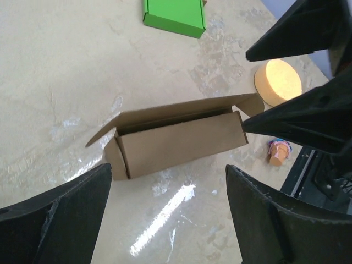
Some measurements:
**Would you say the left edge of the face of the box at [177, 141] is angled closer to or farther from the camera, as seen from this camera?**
closer

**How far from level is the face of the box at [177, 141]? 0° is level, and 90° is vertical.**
13°

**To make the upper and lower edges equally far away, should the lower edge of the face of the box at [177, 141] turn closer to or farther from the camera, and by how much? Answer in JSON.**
{"turn": "farther", "degrees": 3}

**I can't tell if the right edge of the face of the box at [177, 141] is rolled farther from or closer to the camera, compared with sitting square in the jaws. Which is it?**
farther

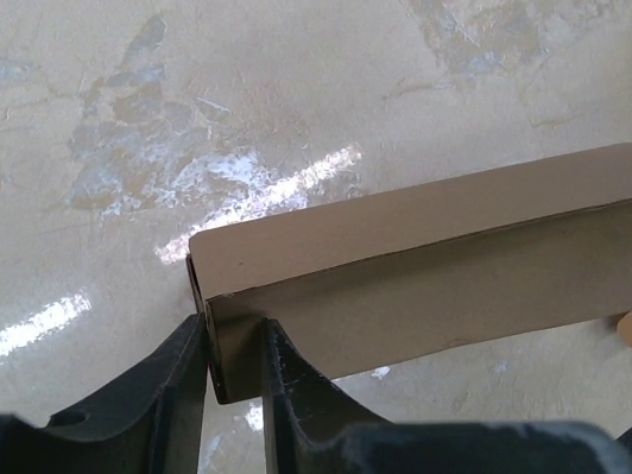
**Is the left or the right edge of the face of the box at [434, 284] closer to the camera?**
the left edge

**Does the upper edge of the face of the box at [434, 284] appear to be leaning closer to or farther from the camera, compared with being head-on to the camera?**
closer

